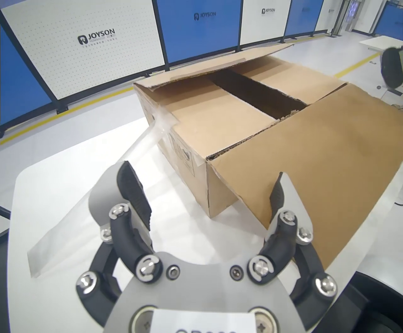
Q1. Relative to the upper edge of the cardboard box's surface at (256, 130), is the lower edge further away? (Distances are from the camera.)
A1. No

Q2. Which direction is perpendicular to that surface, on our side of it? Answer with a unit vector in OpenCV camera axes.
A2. (-0.07, -0.62, -0.78)

